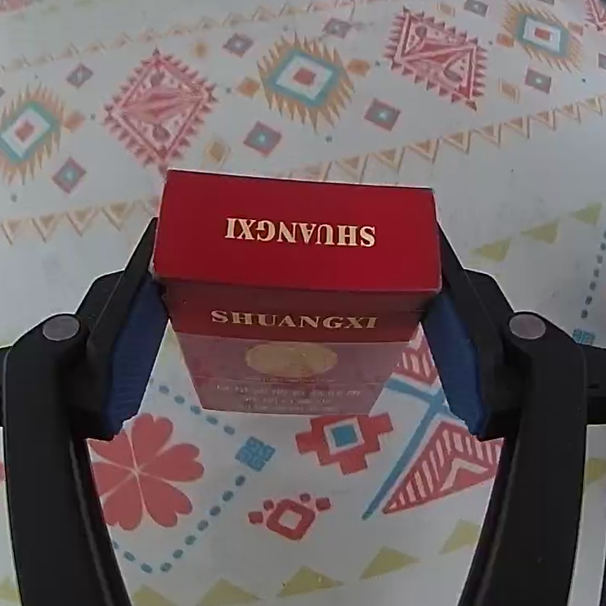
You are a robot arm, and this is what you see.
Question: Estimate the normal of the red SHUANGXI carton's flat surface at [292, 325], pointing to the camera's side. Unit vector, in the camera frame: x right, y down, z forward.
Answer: x=-0.03, y=0.87, z=-0.49

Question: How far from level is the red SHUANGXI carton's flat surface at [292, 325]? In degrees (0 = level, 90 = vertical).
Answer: 83 deg.

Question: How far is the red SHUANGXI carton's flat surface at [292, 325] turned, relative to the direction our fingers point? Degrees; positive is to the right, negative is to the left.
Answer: -3

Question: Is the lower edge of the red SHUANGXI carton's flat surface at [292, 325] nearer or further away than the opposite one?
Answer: Further away.

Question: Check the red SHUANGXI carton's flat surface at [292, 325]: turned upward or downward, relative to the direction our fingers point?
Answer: Down.

